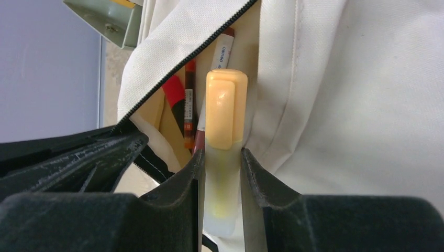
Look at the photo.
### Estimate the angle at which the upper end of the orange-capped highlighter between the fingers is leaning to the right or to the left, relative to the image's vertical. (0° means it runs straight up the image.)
4 deg right.

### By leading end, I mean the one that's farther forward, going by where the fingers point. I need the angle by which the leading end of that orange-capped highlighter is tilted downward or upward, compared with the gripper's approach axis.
62 deg up.

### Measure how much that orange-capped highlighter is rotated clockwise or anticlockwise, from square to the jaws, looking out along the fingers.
4 deg clockwise.

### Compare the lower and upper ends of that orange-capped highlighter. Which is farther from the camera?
Lower.

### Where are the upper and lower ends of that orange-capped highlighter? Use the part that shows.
(x=229, y=69) and (x=219, y=236)

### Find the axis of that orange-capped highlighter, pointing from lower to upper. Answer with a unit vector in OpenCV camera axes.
(0.05, -0.93, -0.37)

